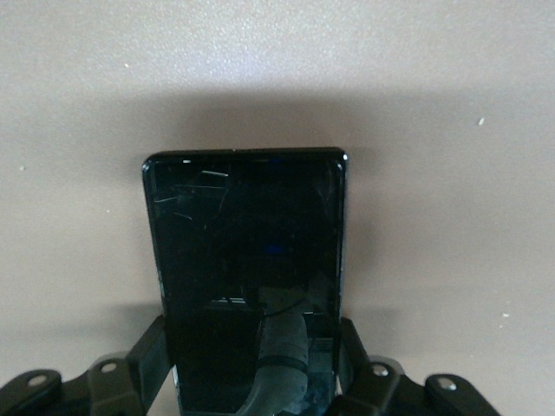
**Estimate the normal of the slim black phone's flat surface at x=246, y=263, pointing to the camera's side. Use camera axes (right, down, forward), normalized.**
(-0.05, 0.30, -0.95)

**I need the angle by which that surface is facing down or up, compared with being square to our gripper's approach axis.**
down by 11 degrees

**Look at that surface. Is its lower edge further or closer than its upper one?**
further

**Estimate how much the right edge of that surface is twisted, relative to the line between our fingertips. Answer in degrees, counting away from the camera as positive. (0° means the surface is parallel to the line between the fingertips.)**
-3

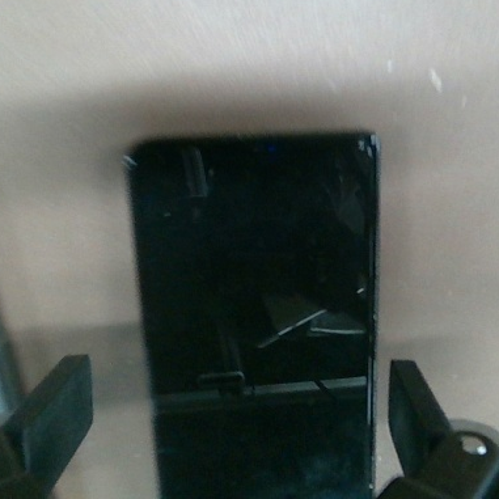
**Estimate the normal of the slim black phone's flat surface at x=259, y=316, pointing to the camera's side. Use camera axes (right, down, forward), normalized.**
(-0.03, 0.33, -0.94)

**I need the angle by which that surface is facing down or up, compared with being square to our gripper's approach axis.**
down by 6 degrees

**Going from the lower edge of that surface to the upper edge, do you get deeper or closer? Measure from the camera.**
closer

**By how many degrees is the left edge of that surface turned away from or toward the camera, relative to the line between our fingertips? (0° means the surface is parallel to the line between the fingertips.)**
toward the camera by 1 degree

